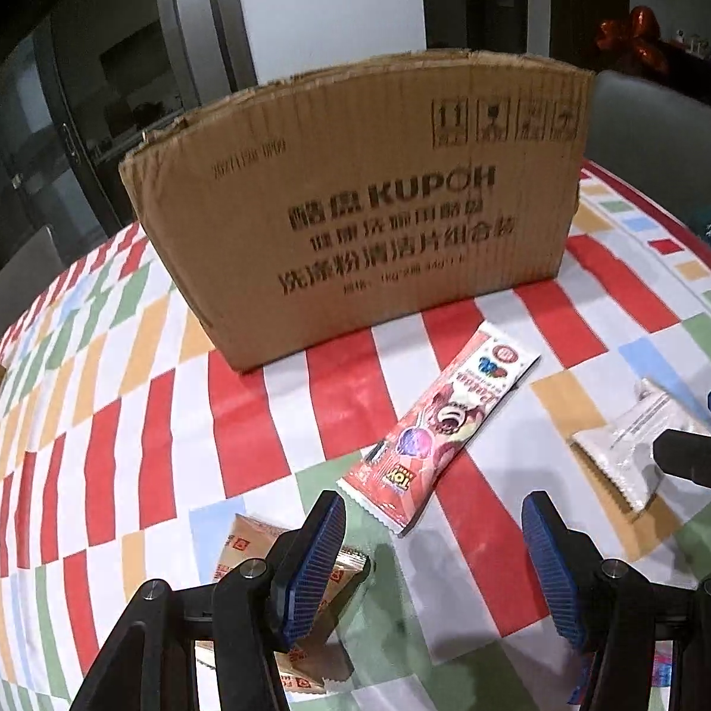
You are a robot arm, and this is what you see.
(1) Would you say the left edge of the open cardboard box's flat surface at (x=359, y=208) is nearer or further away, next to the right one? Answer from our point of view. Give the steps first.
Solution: Normal (right, down, forward): [0.23, 0.73, -0.65]
Result: Nearer
